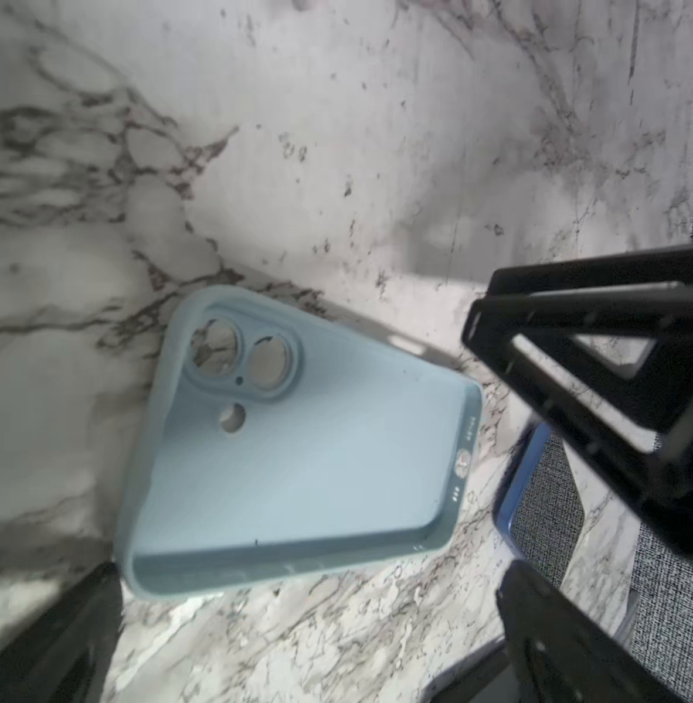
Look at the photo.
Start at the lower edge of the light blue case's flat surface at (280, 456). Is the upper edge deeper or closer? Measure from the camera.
closer
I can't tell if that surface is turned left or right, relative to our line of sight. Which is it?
right
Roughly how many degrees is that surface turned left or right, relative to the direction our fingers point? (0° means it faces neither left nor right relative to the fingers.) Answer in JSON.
{"direction": "right", "degrees": 38}
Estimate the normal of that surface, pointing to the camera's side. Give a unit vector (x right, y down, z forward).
x=0.69, y=0.13, z=-0.72
